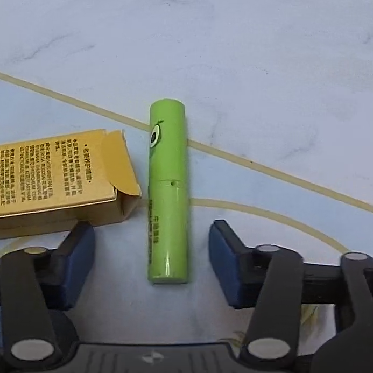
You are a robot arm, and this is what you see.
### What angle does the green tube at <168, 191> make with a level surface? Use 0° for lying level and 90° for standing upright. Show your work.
Ends: upper <166, 99>; lower <169, 283>
Axis, lower to upper (right, down, forward): (-0.04, -0.93, 0.35)
Up: (0.05, -0.35, -0.93)
Result: 0 degrees

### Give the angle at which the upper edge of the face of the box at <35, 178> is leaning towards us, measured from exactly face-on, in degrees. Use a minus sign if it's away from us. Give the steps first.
Normal (right, down, forward): (0.05, -0.35, -0.94)
Result: -23

